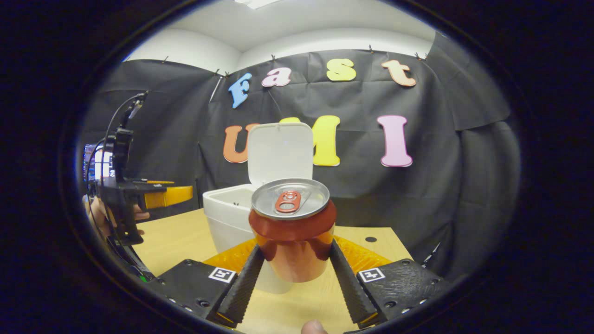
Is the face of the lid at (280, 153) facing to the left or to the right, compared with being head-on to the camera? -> to the left
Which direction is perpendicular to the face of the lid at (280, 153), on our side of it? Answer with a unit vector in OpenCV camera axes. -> (-0.30, 0.10, -0.95)
